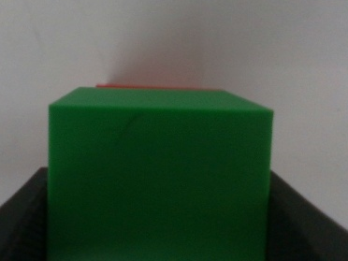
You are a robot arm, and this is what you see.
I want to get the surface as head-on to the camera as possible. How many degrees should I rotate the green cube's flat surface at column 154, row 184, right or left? Turn it left by 4°
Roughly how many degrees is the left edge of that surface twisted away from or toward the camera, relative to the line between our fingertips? 0°
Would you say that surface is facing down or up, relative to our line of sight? Down
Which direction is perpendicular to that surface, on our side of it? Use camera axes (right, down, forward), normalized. (0.11, 0.14, -0.98)
